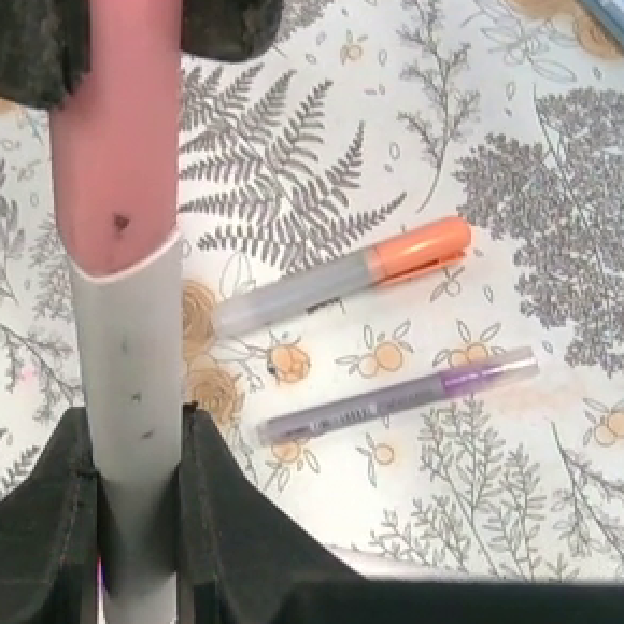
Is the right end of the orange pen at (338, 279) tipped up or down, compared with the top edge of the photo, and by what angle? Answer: up by 20°
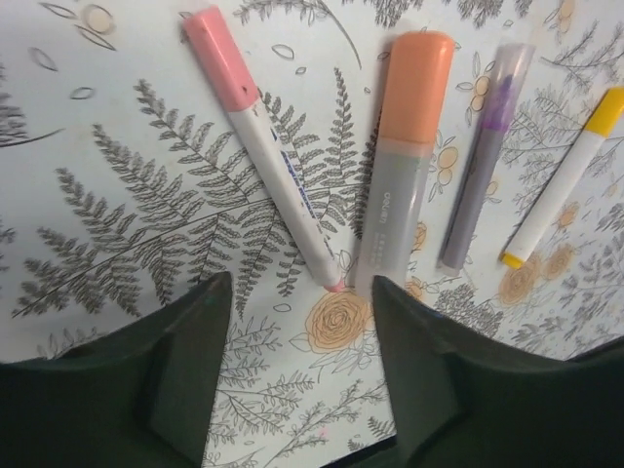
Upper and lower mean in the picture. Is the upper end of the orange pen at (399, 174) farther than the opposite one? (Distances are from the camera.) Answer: no
